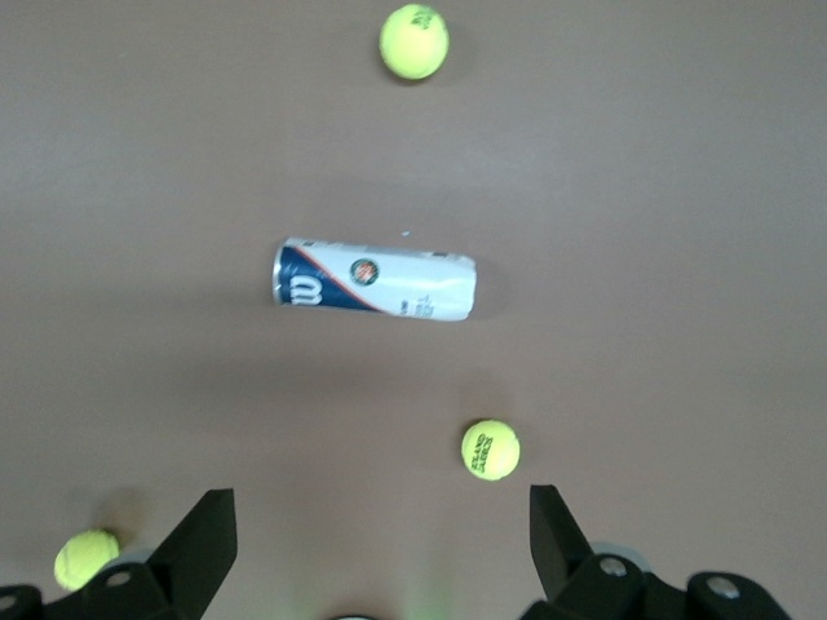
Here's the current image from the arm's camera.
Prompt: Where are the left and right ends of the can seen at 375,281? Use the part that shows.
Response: 273,266 and 474,295

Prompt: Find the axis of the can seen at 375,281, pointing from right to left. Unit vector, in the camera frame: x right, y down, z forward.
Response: [-0.99, -0.14, -0.05]

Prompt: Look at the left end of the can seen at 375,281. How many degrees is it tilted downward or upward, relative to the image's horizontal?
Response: 8° up

